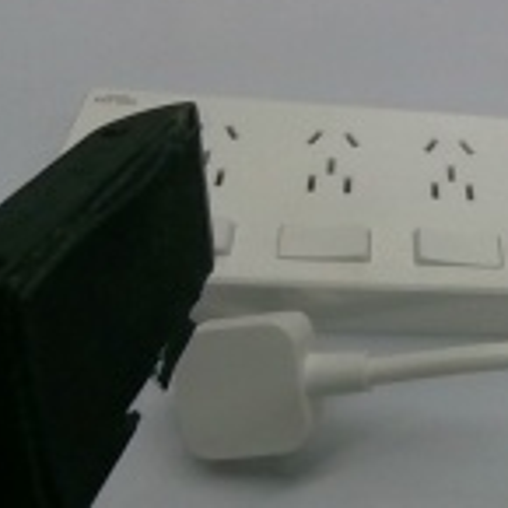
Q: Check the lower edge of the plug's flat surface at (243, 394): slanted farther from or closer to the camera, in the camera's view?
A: farther
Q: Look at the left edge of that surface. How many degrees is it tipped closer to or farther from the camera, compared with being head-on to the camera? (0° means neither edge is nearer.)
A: 18° farther
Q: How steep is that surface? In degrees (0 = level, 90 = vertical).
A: 52°
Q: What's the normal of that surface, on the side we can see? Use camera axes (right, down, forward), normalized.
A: x=-0.29, y=0.20, z=-0.94
